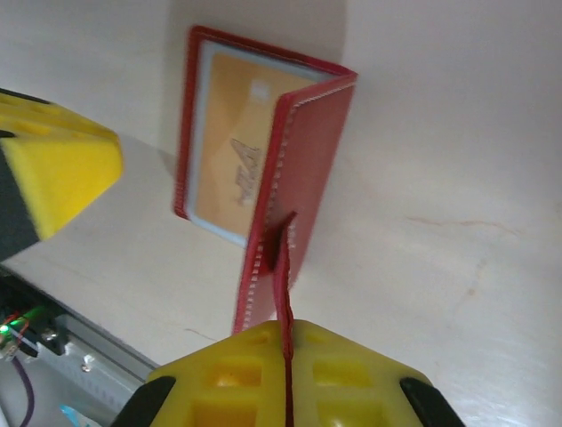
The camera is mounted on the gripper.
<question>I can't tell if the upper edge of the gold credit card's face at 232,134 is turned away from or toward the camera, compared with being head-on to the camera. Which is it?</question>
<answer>Toward.</answer>
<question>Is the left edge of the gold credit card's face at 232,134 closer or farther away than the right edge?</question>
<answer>Farther away.</answer>
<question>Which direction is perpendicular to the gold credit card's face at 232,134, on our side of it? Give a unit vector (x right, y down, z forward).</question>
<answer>[-0.43, 0.37, -0.82]</answer>
